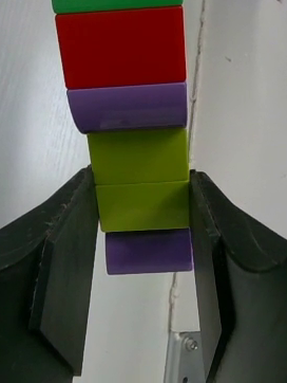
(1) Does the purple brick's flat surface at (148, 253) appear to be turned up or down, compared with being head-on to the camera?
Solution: Down
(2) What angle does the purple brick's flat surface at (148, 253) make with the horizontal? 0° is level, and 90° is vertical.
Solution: 45°
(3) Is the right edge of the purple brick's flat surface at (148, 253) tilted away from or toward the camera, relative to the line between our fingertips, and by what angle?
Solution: 1° toward the camera
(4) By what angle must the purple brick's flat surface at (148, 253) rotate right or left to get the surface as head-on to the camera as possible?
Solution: Turn it 3° right
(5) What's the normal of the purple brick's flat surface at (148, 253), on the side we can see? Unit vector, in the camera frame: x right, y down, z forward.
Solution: [-0.06, 0.40, -0.91]
